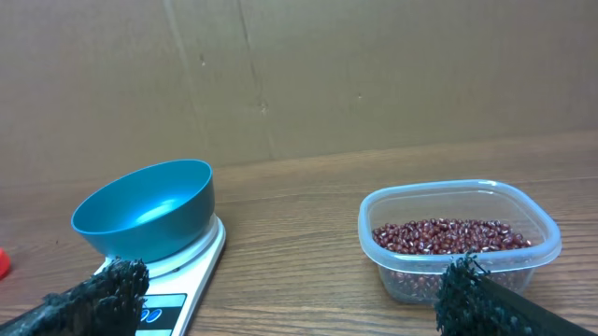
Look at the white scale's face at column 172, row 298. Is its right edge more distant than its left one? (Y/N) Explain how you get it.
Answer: Normal (right, down, forward): x=-0.17, y=-0.84, z=-0.51
Result: N
